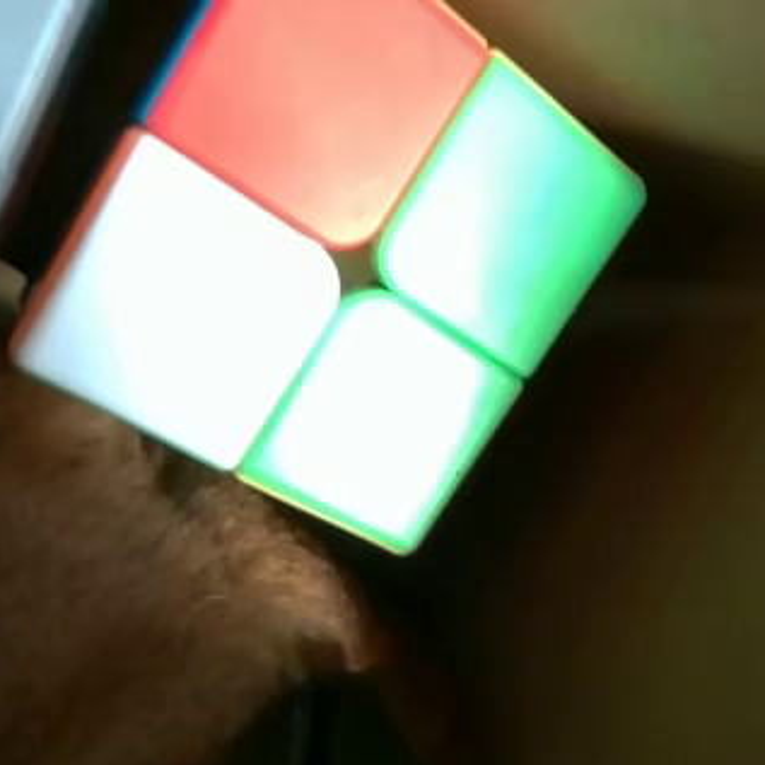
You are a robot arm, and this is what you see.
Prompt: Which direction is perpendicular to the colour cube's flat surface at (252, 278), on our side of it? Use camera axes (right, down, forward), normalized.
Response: [0.32, 0.24, -0.92]

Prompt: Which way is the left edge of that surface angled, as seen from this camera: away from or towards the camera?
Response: Towards.

